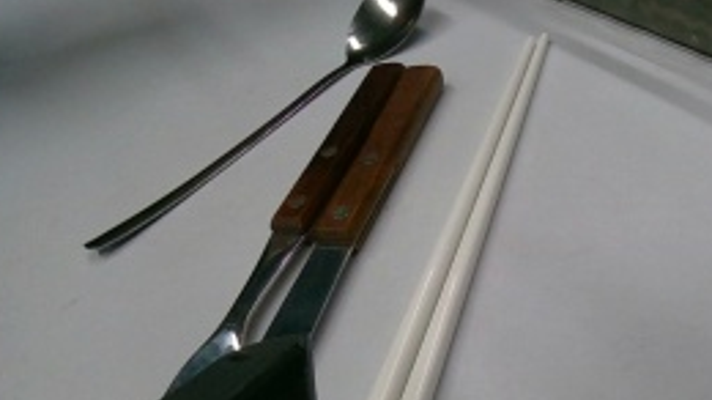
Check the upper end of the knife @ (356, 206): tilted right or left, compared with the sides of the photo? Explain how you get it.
Ends: upper (430, 65); lower (283, 346)
Result: right
